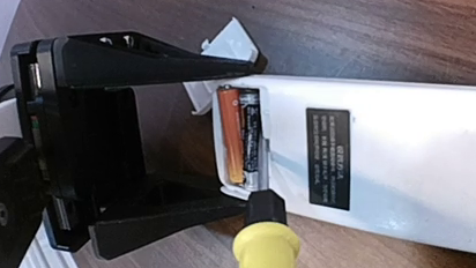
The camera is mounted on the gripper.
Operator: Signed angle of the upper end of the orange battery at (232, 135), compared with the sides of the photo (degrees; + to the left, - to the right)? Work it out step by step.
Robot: Ends: upper (228, 86); lower (237, 184)
Result: 6
